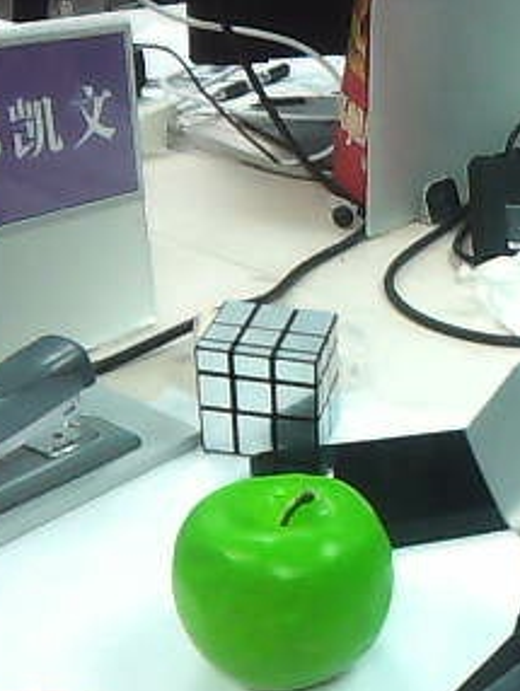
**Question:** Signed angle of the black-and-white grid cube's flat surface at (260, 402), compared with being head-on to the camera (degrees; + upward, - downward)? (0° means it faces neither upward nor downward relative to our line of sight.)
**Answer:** -28

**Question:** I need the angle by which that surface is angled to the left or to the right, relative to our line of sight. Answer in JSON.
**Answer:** {"direction": "left", "degrees": 14}

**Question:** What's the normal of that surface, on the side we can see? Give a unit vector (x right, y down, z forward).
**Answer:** (-0.21, 0.42, -0.88)

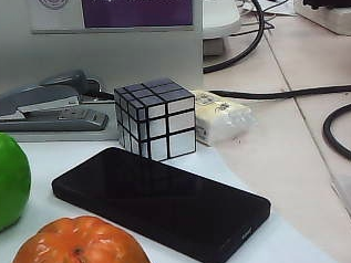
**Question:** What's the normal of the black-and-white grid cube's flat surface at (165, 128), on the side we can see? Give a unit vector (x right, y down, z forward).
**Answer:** (0.43, 0.35, -0.83)

